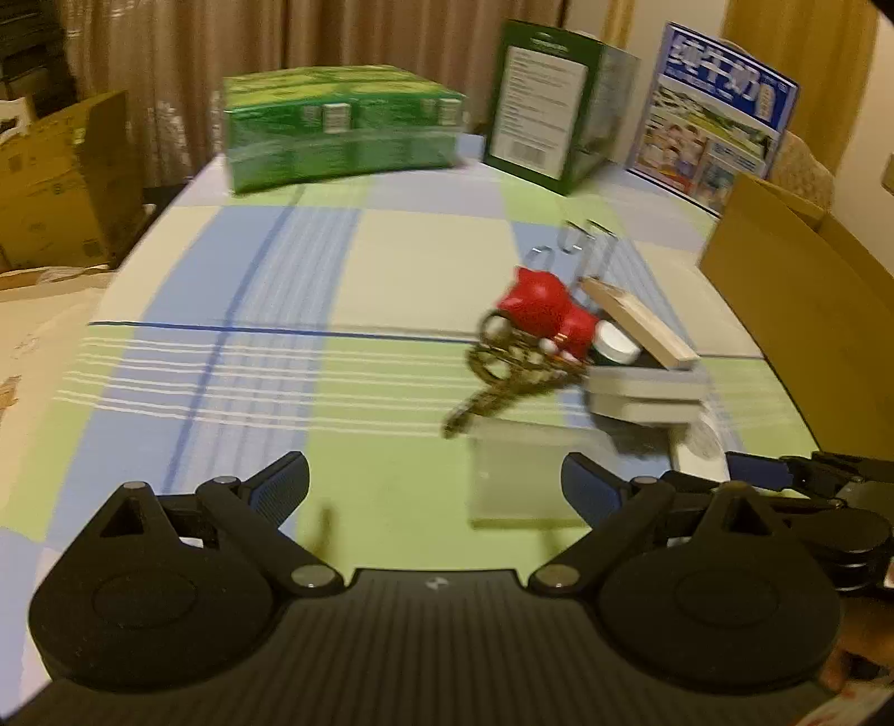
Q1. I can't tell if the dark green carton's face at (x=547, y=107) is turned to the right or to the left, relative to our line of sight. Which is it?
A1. To the left

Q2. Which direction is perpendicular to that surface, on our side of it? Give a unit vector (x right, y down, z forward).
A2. x=-0.54, y=0.57, z=-0.62

